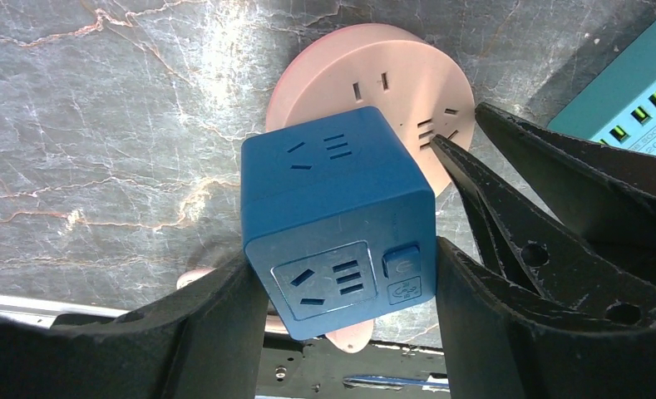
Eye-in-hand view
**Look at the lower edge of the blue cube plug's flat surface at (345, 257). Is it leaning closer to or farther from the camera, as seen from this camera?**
Farther

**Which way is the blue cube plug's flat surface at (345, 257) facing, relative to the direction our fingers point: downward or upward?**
Up

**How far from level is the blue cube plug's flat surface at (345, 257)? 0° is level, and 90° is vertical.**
9 deg

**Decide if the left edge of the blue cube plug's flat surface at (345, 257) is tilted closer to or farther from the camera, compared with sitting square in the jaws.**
Closer

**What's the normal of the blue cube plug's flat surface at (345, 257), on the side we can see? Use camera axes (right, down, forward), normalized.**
(0.14, 0.53, -0.83)

